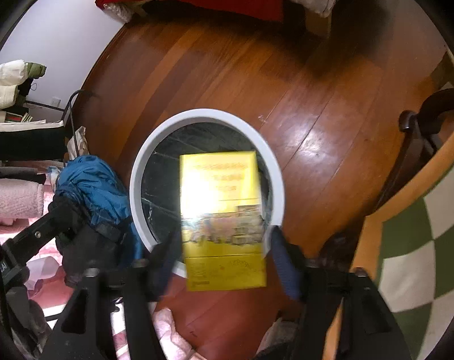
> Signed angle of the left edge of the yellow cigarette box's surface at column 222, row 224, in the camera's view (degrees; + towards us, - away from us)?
-3
